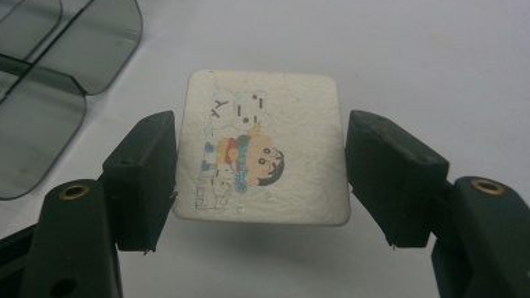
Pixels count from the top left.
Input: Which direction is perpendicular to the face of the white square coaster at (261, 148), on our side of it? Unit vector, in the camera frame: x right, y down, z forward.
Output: (0.11, -0.33, -0.94)
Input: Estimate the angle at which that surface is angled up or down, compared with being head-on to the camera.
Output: Up by 19°
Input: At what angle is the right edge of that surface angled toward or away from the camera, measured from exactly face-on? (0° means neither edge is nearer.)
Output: Away by 6°
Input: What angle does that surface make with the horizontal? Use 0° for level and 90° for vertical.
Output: 7°
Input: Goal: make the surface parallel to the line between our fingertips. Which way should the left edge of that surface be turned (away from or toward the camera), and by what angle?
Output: Turn it away from the camera by 1°
